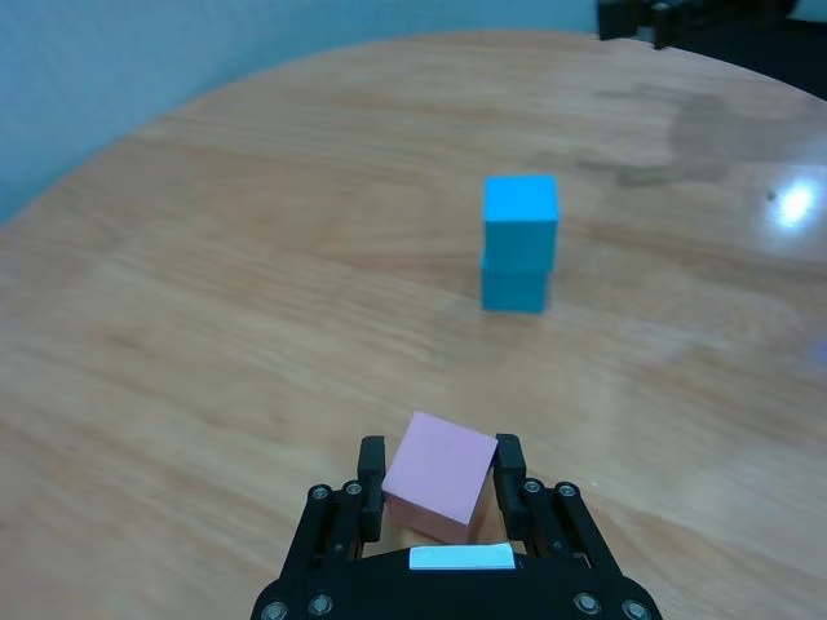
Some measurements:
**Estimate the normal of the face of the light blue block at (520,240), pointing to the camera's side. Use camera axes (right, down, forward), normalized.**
(-0.14, 0.79, -0.60)

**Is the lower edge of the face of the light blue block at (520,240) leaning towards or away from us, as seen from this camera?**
Away from us.

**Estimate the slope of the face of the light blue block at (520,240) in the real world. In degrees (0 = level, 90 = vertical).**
89 degrees.

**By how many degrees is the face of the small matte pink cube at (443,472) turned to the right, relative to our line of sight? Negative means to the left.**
-5

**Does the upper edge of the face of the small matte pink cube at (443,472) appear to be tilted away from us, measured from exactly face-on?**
Yes.

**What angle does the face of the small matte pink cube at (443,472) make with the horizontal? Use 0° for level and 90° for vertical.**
2 degrees.

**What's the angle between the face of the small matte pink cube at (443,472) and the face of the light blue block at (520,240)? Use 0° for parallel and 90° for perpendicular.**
87 degrees.

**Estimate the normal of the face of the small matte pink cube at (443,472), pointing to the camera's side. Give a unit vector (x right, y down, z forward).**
(-0.13, -0.66, -0.74)

